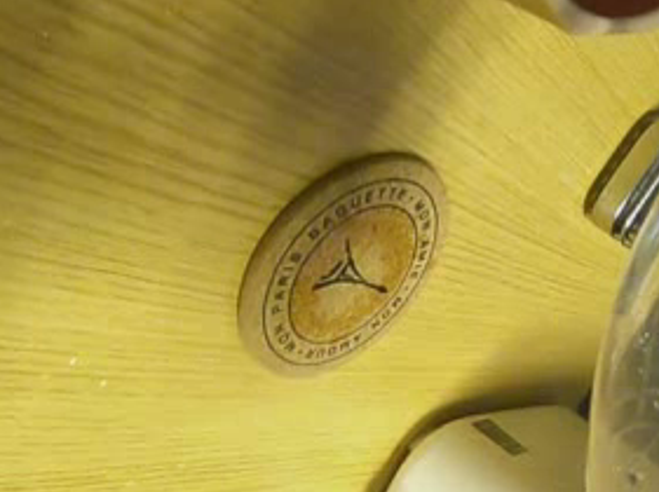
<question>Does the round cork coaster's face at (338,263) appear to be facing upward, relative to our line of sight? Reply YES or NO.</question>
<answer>NO</answer>
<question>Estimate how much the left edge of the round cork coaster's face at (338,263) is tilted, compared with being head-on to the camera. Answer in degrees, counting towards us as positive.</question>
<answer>45</answer>
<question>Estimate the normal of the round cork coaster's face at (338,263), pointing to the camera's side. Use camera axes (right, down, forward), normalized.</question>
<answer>[0.66, 0.30, -0.68]</answer>
